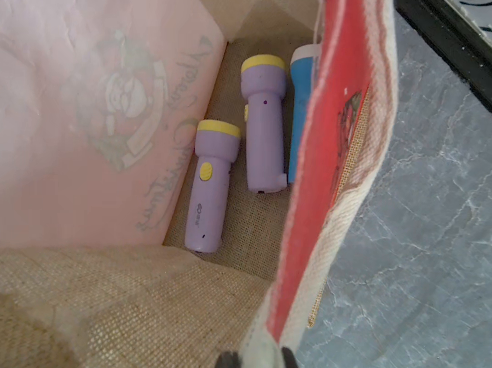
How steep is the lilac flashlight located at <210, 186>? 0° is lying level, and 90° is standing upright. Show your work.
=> Ends: upper <222, 121>; lower <198, 251>
Axis, lower to upper (right, down, forward): [0.18, -0.97, 0.16]
Up: [-0.36, -0.16, -0.92]
Result: 3 degrees.
